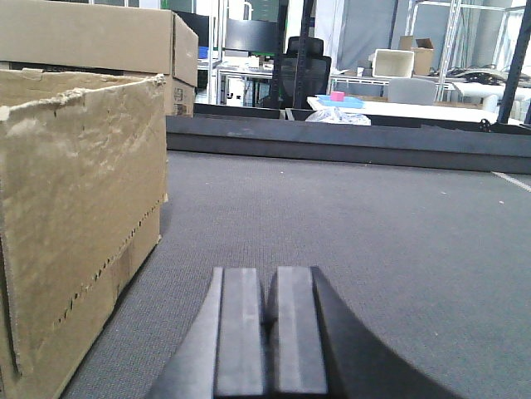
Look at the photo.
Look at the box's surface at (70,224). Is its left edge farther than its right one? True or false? false
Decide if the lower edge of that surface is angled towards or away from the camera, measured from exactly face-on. away
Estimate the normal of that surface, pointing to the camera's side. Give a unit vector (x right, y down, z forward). (1.00, 0.09, 0.03)
